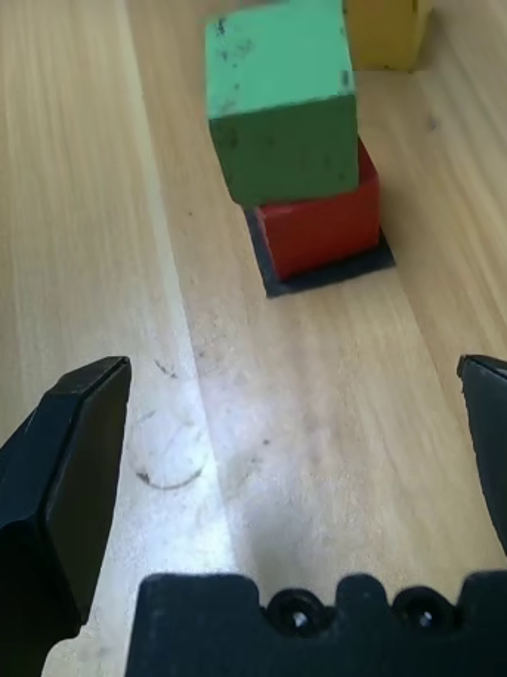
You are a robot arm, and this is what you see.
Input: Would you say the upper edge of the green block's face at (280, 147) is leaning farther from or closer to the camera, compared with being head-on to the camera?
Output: Closer to the camera.
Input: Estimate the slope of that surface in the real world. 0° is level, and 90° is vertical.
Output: 89 degrees.
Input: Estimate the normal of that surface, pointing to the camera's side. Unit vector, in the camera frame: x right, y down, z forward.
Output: x=0.09, y=0.89, z=-0.45
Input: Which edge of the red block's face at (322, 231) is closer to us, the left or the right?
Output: The left edge.
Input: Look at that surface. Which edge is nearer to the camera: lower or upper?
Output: The upper edge.
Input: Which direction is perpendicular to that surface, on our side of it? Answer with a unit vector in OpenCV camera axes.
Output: x=0.26, y=0.85, z=-0.47
